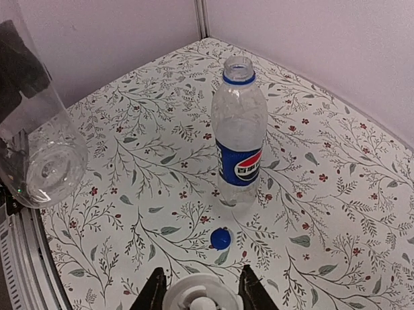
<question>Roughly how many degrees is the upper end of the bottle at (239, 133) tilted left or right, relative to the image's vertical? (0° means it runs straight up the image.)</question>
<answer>1 degree left.</answer>
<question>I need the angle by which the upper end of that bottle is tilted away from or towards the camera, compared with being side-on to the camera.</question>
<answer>47 degrees towards.</answer>
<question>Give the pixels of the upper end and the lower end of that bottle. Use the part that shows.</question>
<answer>(237, 56) and (238, 210)</answer>
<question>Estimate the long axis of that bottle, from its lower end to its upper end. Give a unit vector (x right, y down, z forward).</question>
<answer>(-0.10, -0.69, -0.72)</answer>
